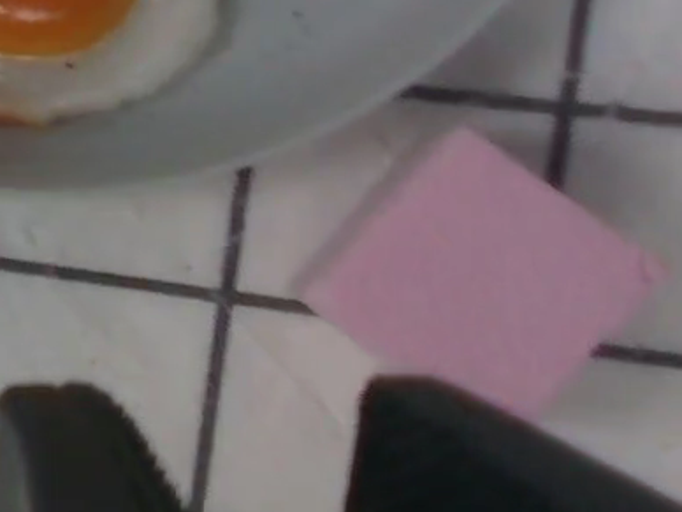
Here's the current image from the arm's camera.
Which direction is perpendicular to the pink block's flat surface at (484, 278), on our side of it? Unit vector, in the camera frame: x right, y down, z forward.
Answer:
x=0.10, y=0.02, z=-0.99
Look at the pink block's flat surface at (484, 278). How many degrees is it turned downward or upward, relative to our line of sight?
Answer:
2° down.
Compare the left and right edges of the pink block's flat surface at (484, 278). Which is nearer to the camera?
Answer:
Left.
